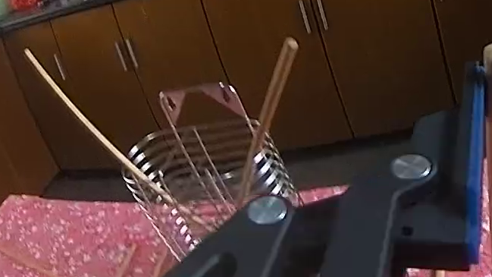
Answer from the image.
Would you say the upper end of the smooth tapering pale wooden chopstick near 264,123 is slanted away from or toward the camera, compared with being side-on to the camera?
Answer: Toward the camera.
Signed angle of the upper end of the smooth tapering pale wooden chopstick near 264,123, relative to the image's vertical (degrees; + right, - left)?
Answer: 19
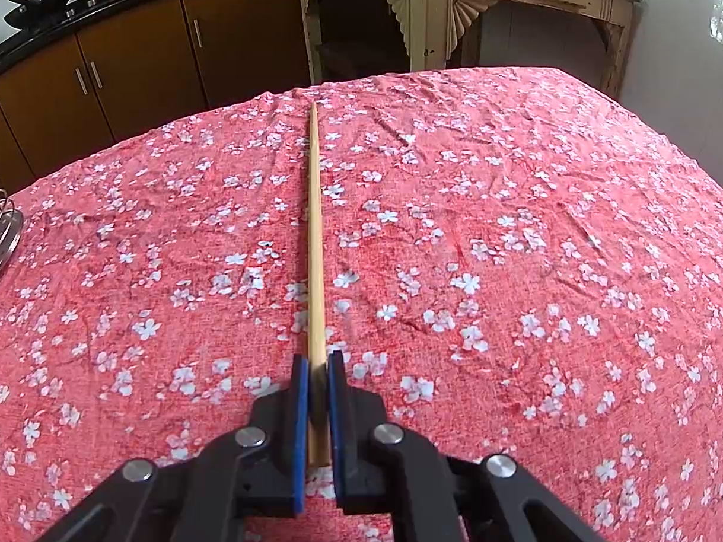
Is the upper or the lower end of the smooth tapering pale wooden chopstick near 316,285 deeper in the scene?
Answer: The upper end.
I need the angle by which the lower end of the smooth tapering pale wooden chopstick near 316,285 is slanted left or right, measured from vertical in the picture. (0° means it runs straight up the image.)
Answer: Right by 1°.
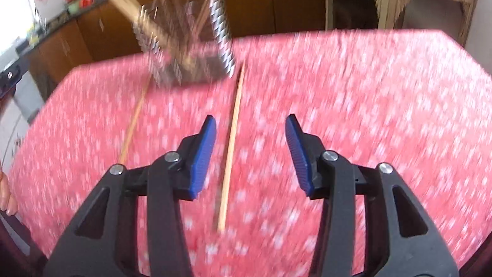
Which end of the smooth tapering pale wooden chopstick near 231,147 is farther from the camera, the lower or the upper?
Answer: The upper end.
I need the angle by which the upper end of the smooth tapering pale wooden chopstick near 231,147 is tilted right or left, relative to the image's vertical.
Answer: Right by 8°.
